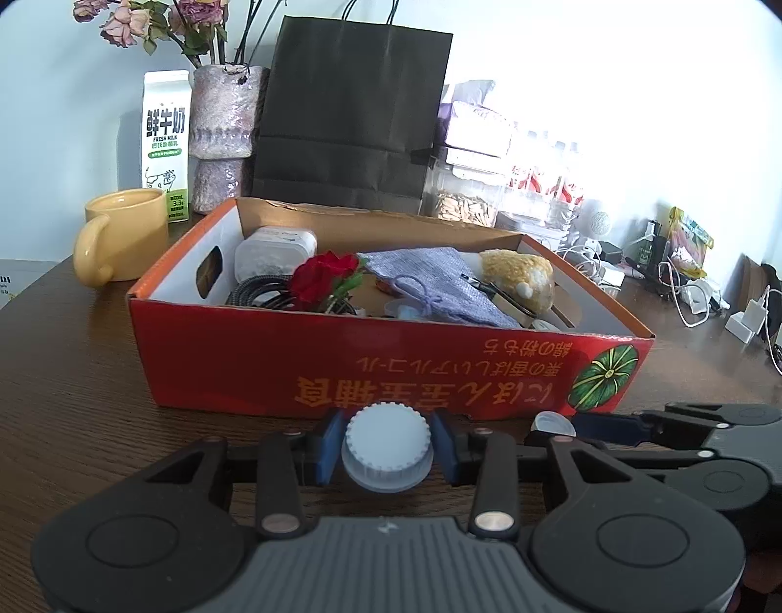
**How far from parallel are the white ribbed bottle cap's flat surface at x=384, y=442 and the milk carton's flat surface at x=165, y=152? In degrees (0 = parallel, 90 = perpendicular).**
84°.

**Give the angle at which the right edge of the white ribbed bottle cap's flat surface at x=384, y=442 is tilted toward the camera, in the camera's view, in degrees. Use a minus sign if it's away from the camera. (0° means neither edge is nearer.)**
-3

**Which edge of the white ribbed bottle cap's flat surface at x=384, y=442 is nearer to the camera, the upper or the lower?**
Lower.

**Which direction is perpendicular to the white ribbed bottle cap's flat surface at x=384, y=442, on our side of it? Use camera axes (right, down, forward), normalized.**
(0.06, -0.76, -0.64)

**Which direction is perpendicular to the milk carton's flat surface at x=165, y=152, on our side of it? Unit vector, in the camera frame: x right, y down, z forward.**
(0.67, 0.42, -0.61)

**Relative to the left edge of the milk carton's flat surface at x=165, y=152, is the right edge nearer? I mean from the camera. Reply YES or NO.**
NO

